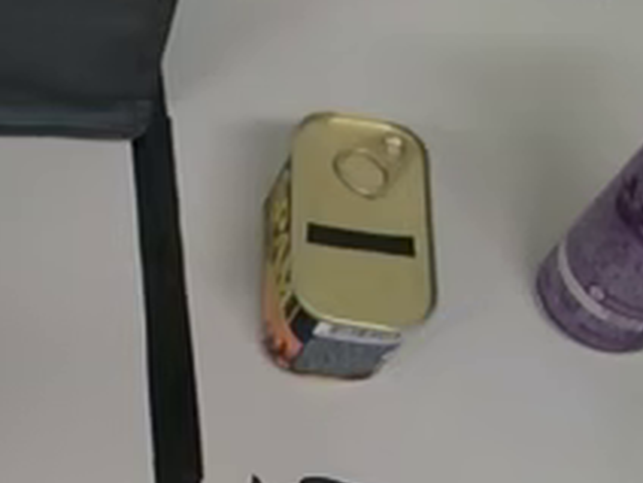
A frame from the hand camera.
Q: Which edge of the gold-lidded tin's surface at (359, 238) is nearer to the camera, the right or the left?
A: the left edge
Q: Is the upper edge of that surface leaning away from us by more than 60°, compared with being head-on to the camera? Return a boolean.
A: false
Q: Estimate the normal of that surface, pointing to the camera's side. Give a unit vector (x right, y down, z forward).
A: x=0.30, y=-0.56, z=-0.77
